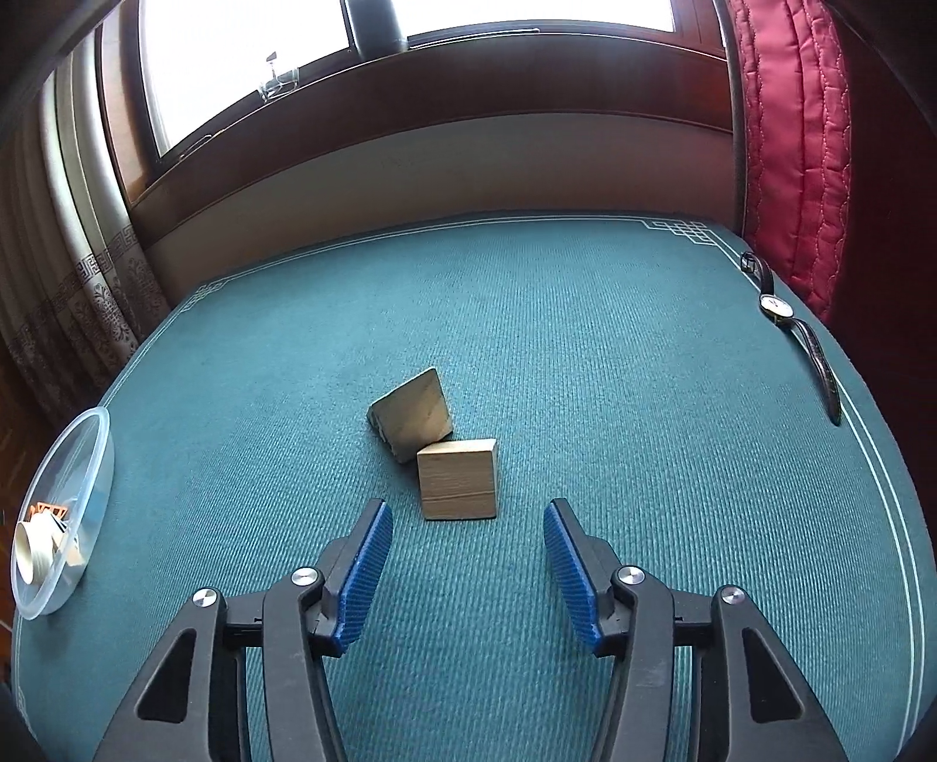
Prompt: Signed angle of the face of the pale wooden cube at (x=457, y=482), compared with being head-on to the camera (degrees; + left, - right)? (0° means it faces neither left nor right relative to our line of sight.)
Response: 12

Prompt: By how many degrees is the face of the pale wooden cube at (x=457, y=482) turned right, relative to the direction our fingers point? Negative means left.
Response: -9

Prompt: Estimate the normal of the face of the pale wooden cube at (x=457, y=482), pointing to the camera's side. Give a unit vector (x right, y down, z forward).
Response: (-0.16, 0.00, -0.99)

